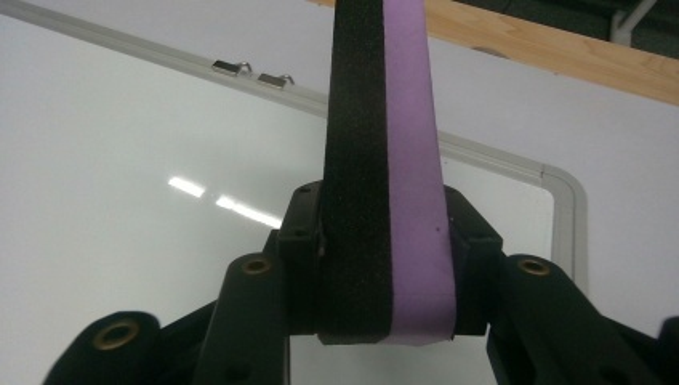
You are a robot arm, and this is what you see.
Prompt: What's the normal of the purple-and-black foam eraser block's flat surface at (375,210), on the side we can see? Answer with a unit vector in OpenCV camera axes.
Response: (0.05, -0.38, -0.92)

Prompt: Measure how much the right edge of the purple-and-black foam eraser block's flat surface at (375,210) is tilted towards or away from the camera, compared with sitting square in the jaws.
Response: Away by 2 degrees.

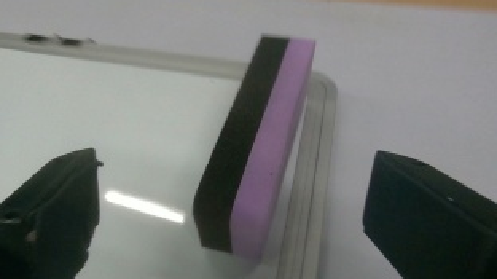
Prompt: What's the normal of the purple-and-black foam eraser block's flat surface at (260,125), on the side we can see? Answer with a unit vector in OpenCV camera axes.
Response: (0.00, -0.61, -0.79)

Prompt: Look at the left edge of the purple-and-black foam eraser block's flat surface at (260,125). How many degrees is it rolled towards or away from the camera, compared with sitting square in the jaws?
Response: Away by 7 degrees.

